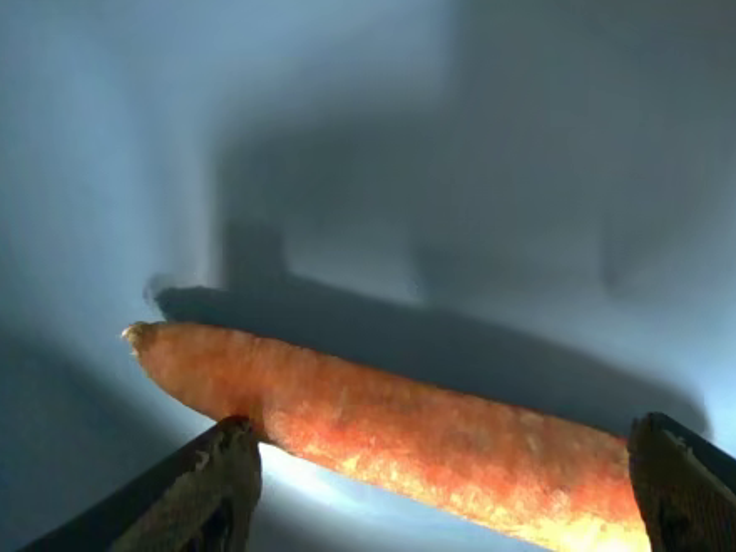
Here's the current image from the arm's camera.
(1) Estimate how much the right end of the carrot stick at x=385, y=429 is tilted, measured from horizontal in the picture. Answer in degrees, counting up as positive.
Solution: -19
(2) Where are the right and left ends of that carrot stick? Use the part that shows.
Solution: x=653, y=517 and x=121, y=339
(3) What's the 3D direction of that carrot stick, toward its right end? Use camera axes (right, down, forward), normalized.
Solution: x=0.94, y=0.33, z=-0.07
